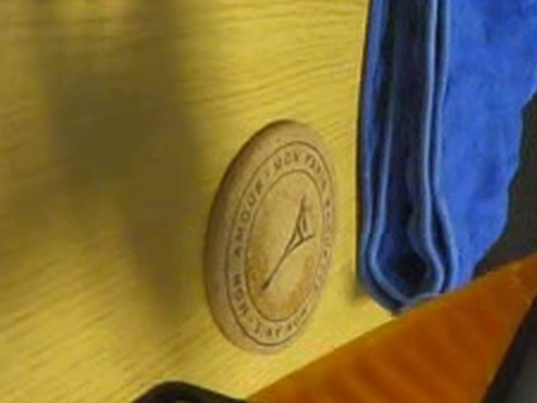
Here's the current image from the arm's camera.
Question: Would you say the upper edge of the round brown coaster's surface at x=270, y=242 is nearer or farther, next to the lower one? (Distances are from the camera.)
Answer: nearer

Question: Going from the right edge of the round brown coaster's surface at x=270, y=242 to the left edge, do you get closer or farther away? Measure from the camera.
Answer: closer

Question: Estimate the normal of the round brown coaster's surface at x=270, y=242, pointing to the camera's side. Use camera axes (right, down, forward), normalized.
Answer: (0.82, 0.24, -0.51)

